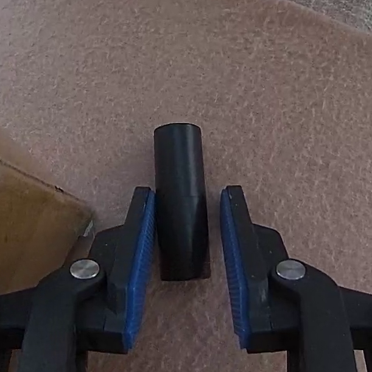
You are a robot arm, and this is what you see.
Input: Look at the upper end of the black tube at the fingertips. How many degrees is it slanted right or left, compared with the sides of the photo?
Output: Left by 5°.
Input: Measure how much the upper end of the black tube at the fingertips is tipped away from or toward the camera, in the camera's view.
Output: Away from the camera by 2°.
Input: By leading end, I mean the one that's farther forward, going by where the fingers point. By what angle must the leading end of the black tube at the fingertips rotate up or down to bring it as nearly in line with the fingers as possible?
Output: Turn it down by 58°.
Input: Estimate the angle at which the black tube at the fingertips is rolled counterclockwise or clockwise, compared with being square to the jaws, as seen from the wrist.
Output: Counterclockwise by 6°.
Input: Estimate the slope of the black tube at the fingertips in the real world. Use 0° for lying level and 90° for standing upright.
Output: 7°.
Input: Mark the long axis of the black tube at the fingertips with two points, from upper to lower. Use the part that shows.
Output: (174, 122) and (187, 280)
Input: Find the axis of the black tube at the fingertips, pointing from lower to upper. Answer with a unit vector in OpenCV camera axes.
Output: x=-0.08, y=-0.99, z=0.07
